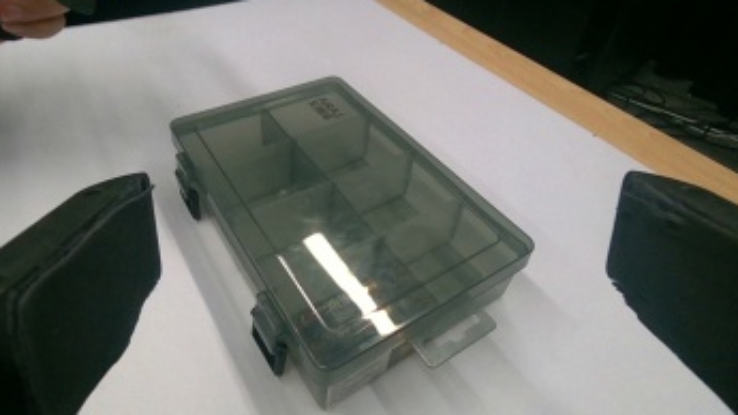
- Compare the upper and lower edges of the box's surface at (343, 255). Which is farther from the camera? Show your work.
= Normal (right, down, forward): (0.13, -0.73, -0.67)
Result: The upper edge.
